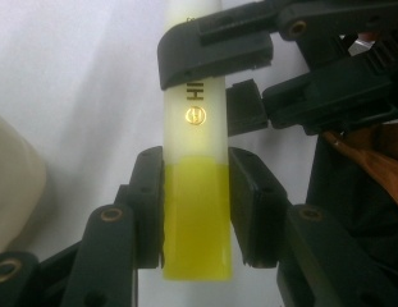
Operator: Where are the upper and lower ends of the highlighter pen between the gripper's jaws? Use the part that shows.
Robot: <194, 79> and <200, 280>
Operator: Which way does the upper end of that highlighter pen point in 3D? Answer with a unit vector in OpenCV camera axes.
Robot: [-0.03, -0.98, 0.21]
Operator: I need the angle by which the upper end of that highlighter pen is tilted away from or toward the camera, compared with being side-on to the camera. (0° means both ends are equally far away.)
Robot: away by 8°
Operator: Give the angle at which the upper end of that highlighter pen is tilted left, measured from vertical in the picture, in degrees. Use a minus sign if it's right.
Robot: 2
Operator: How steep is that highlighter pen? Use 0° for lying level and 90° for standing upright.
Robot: 3°
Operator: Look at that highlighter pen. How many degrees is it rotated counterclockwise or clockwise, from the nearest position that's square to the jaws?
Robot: counterclockwise by 1°
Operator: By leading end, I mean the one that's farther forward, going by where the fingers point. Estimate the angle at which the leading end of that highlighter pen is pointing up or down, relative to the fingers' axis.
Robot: up by 60°
